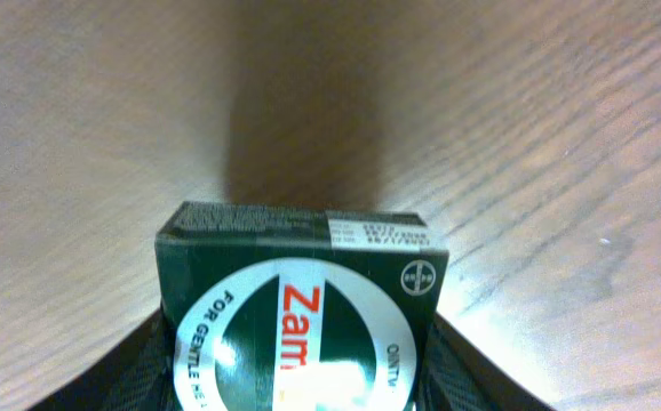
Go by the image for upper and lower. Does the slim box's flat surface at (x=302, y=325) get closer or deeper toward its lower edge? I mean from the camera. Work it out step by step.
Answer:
Normal (right, down, forward): (0.11, 0.23, -0.97)
Result: deeper
